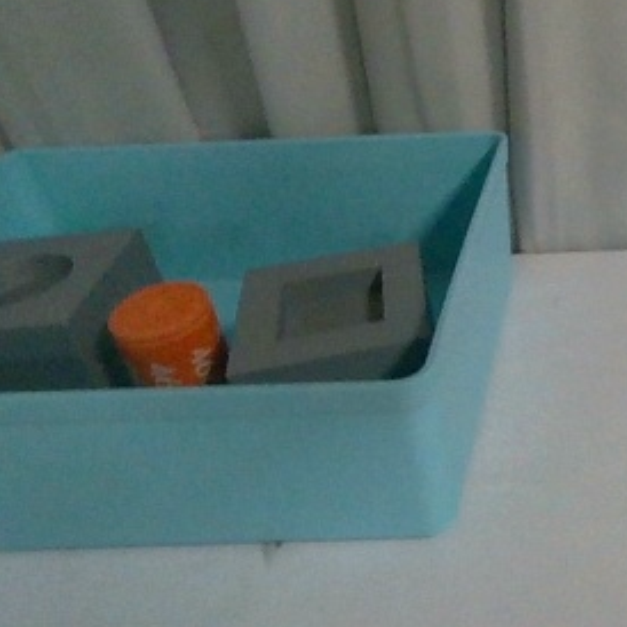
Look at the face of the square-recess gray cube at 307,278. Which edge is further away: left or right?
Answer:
Left.
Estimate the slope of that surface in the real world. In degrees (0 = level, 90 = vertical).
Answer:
1°.
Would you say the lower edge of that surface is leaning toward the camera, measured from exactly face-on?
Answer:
Yep.
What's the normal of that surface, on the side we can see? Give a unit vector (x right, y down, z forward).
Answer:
(-0.24, -0.79, -0.56)
